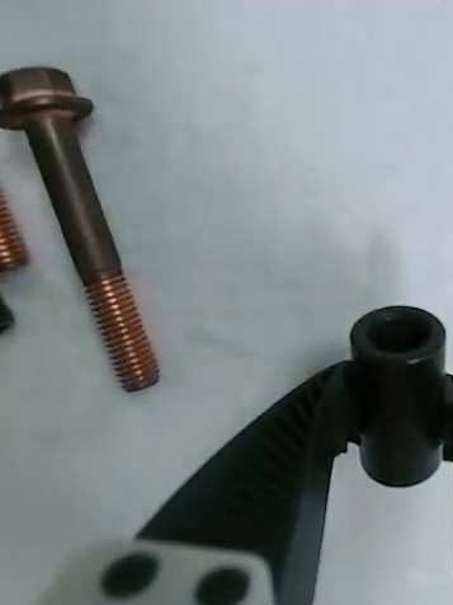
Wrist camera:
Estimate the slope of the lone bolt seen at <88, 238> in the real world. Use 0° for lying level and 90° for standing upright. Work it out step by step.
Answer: Ends: lower <142, 389>; upper <28, 67>
Axis, upper to lower (right, down, forward): (0.29, 0.95, 0.10)
Up: (-0.33, 0.08, -0.94)
Result: 7 deg
